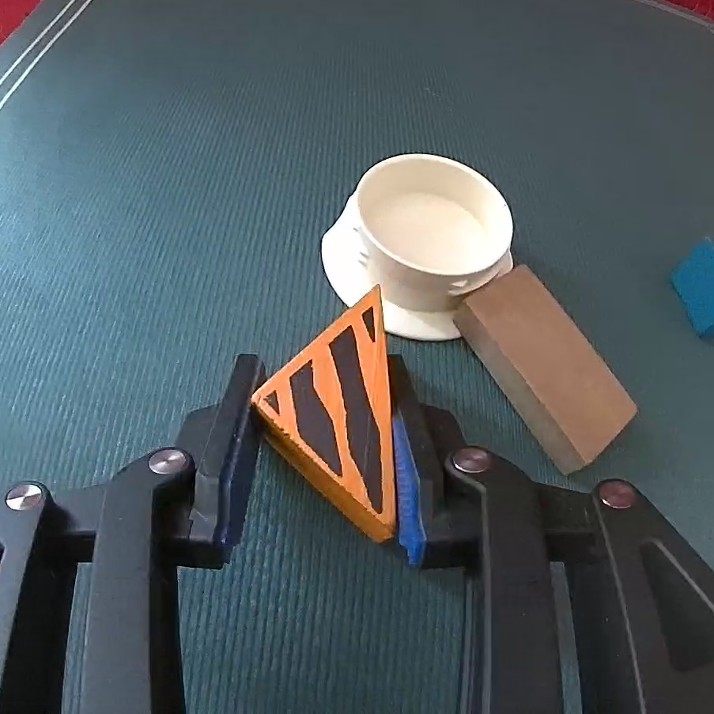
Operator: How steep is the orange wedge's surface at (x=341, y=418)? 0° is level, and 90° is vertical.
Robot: 1°
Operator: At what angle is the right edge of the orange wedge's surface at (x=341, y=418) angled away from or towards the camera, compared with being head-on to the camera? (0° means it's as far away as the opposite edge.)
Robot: 5° away from the camera
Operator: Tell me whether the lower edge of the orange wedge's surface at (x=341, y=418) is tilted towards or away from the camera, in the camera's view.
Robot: towards the camera
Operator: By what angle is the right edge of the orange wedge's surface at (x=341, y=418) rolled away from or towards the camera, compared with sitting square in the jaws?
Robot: 2° away from the camera
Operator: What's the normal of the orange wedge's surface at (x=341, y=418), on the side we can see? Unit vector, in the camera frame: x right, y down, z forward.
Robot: [0.10, -0.42, -0.90]
